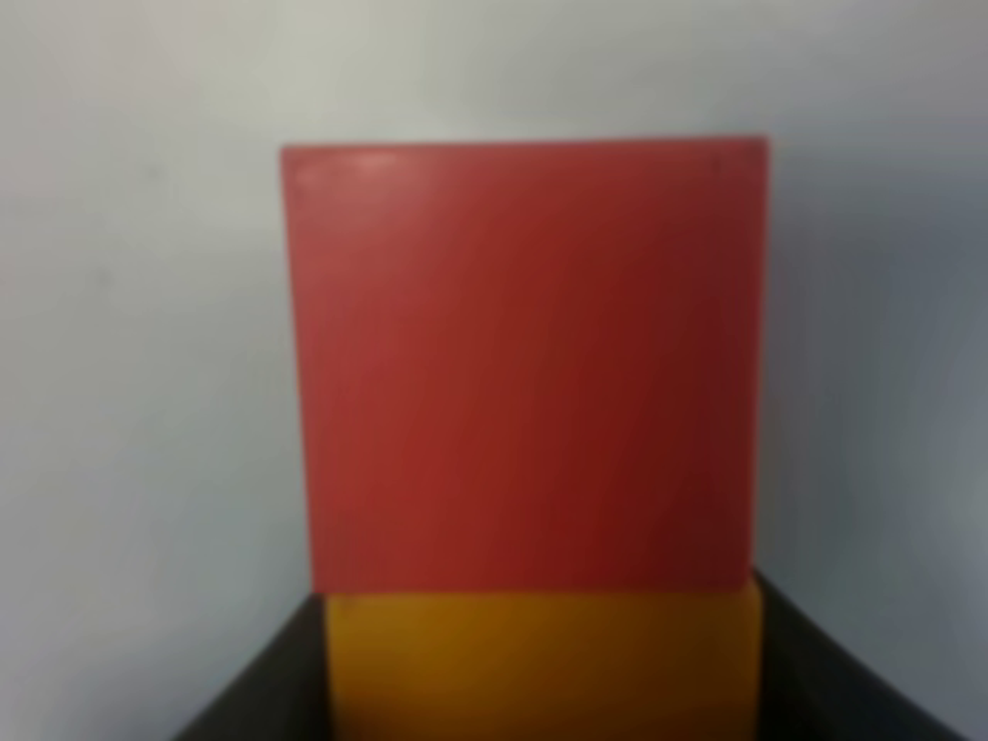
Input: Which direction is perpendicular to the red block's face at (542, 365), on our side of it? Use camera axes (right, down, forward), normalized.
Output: (0.00, 0.19, -0.98)
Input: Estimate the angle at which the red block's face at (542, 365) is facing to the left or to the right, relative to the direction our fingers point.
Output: 2 degrees left
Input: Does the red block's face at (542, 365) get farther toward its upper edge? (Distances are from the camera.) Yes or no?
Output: no
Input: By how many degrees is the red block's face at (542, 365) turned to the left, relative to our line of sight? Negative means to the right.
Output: -3
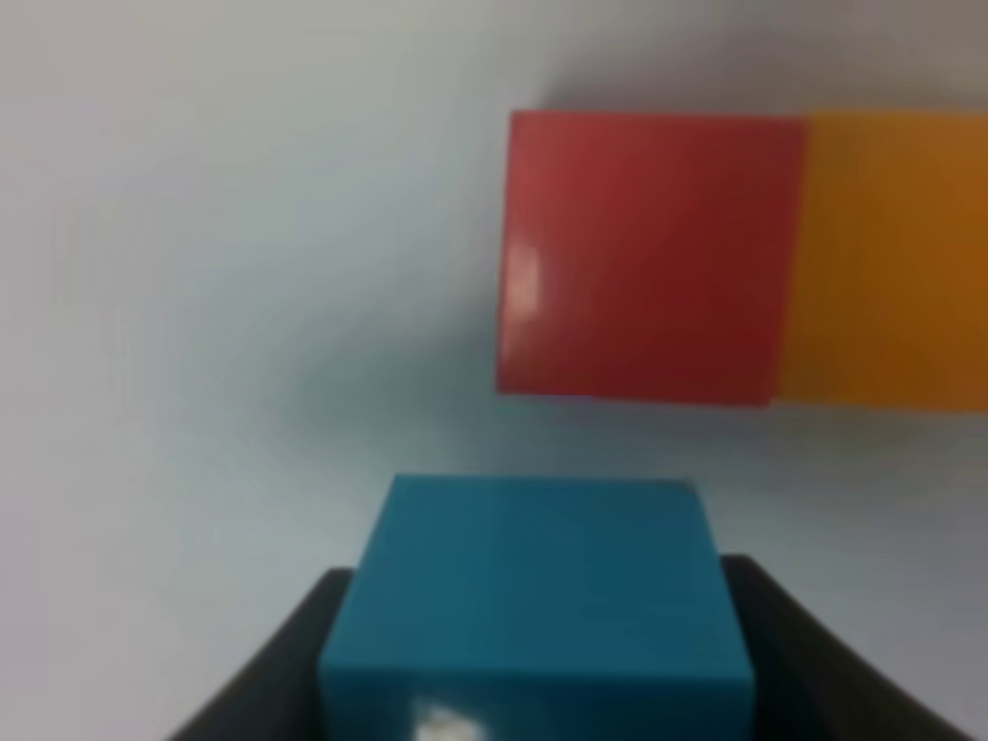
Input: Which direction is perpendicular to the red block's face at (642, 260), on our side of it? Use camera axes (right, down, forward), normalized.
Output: (-0.12, 0.18, -0.98)
